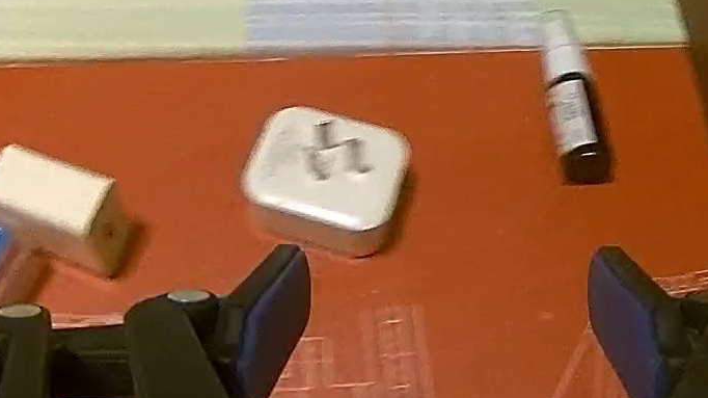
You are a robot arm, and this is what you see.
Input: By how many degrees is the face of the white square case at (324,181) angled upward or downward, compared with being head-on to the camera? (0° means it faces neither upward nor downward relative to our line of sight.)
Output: up by 29°
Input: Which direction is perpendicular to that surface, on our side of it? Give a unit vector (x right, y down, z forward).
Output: x=0.02, y=-0.47, z=-0.88
